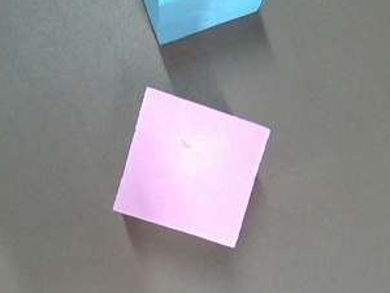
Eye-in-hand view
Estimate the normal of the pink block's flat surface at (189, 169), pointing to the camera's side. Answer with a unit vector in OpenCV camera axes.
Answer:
(0.06, -0.14, -0.99)
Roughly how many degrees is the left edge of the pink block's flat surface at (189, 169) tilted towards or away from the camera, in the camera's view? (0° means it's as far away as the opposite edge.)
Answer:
Towards by 3°
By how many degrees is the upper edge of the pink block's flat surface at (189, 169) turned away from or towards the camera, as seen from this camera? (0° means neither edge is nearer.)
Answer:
Away by 5°
